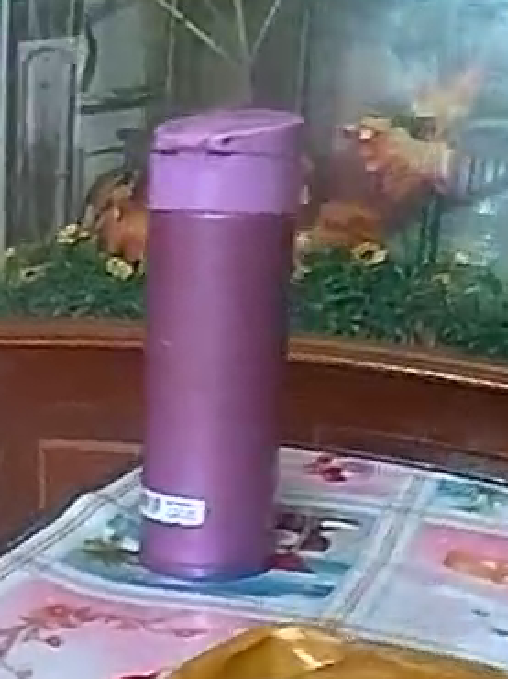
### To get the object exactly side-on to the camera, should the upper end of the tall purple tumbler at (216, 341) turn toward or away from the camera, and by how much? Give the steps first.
Ends: upper (230, 108); lower (204, 580)
Axis, lower to upper (right, down, forward): [0.06, -0.99, -0.13]
Result: Turn it away from the camera by 8°.

